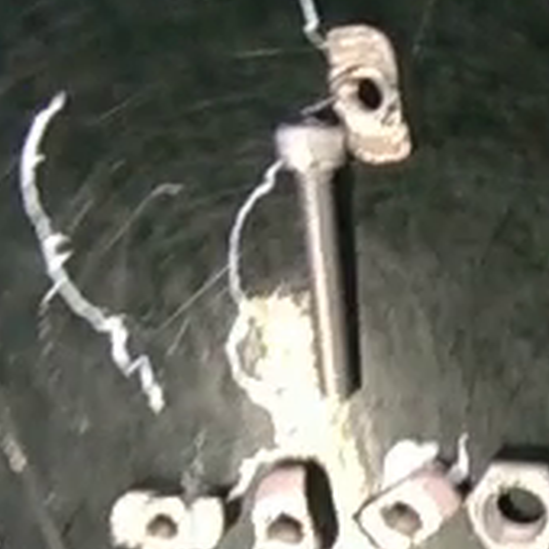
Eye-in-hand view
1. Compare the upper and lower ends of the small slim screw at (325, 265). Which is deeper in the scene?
Lower
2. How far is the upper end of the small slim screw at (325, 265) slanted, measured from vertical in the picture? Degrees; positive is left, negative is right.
6
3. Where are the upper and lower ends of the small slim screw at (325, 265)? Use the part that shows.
(310, 124) and (338, 399)
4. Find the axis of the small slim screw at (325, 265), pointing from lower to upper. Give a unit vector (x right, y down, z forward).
x=-0.07, y=-0.98, z=-0.18
